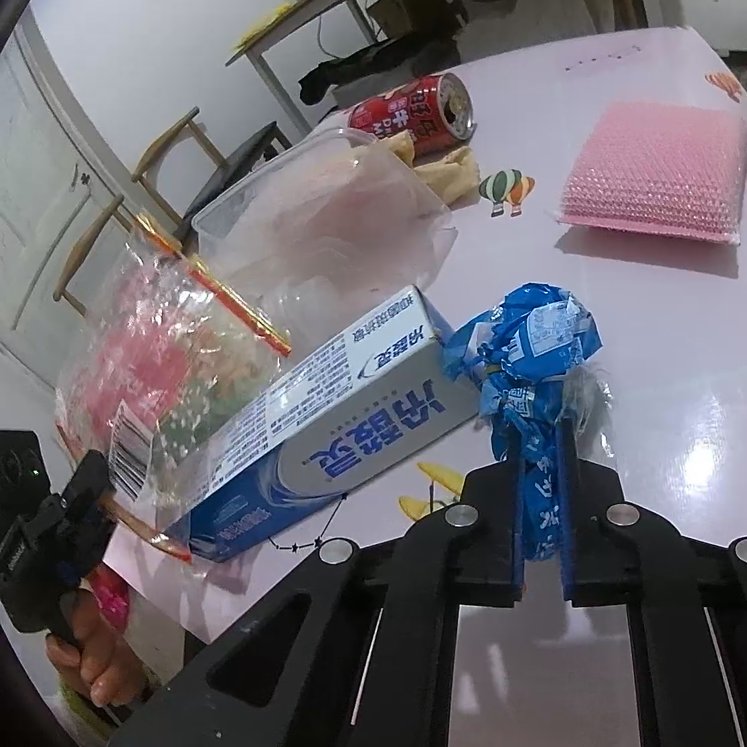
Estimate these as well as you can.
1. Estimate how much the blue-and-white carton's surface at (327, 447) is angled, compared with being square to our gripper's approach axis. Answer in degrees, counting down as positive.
25
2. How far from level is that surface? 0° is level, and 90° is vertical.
82°
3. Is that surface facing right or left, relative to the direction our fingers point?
Right
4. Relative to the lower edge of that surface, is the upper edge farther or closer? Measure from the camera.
Closer
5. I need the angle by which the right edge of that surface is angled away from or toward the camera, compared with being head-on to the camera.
Away from the camera by 3°
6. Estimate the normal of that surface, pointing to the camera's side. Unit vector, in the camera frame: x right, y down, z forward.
x=0.09, y=0.66, z=-0.75
